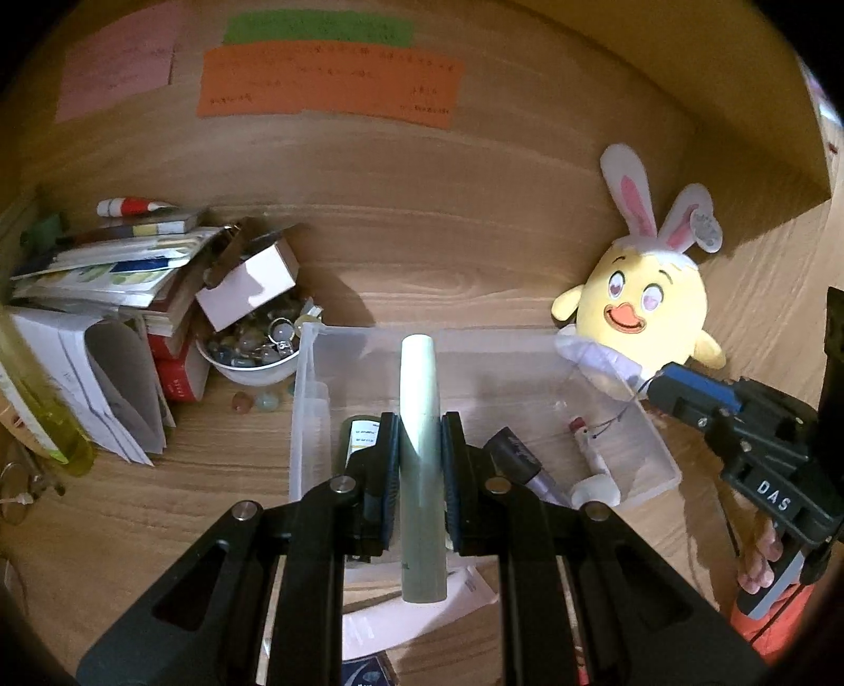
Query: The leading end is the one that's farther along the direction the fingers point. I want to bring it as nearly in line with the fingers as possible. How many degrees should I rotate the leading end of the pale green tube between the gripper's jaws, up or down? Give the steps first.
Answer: Ends: upper (418, 335); lower (425, 602)
Axis, lower to upper (right, down, forward): x=-0.03, y=-0.82, z=0.57
Fingers: x=-0.01, y=-0.27, z=0.96
Result: Turn it down by 40 degrees.
